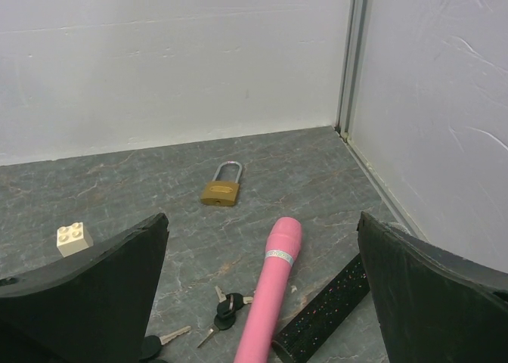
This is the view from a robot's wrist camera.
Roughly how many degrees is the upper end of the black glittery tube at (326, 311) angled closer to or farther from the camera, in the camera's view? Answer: farther by 27°
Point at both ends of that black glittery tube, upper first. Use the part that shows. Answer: (370, 264) and (281, 360)
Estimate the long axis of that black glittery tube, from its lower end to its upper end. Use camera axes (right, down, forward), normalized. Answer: (0.73, -0.46, 0.50)
